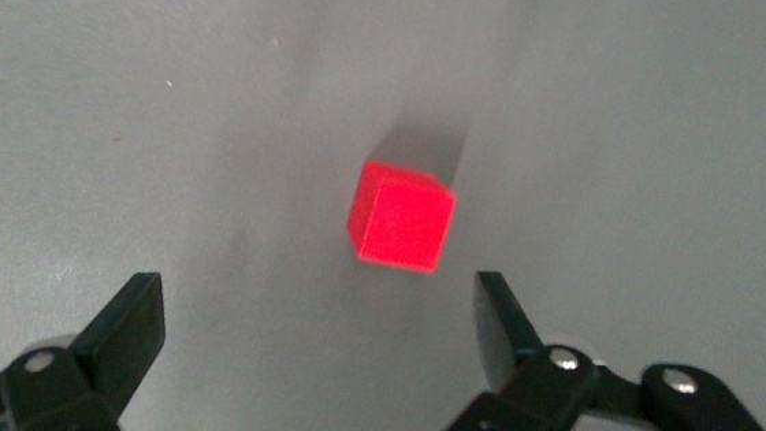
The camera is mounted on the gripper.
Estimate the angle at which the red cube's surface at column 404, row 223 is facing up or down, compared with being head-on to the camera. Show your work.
Normal (right, down, forward): [0.15, 0.32, -0.93]
Result: 20 degrees down
